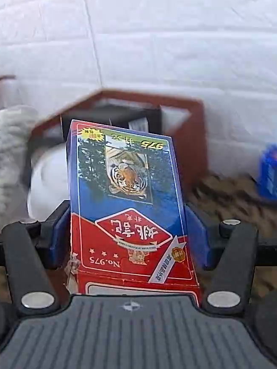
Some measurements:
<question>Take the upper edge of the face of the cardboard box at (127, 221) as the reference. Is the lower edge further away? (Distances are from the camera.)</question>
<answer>No</answer>
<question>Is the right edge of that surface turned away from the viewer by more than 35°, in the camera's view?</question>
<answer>No</answer>
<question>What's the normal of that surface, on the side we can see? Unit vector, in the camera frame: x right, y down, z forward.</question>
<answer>[0.25, -0.47, -0.85]</answer>
